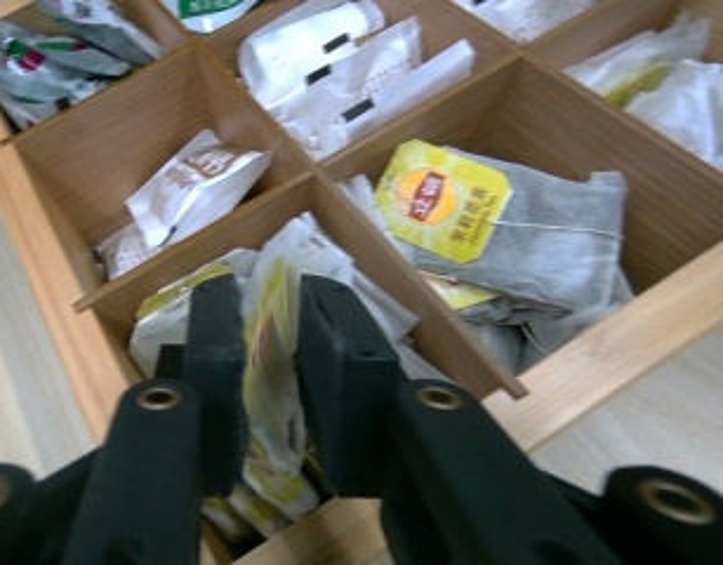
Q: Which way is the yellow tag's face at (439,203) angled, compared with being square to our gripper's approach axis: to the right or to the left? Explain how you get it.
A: Normal (right, down, forward): [0.09, -0.17, -0.98]
Fingers: [-0.25, -0.31, 0.92]
Result: Left.
